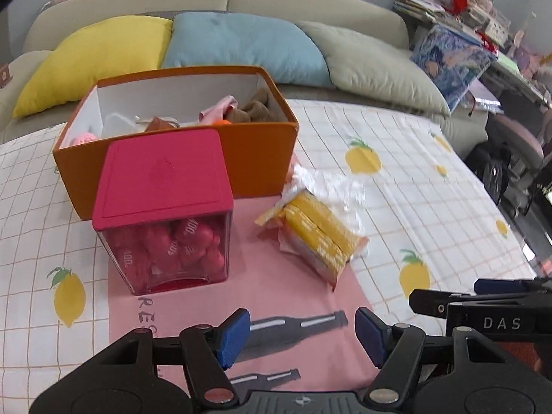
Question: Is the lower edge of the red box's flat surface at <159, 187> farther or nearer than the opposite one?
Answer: nearer

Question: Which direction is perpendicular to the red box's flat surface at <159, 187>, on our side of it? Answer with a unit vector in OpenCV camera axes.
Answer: (0.16, -0.66, -0.73)

